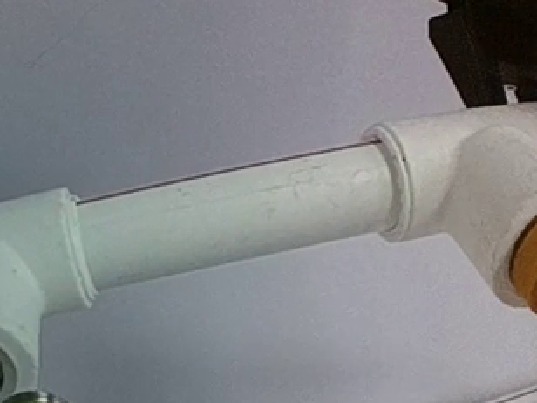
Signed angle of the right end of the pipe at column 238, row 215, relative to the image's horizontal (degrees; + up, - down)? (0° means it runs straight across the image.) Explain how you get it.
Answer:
Ends: right column 391, row 180; left column 84, row 252
Result: 13
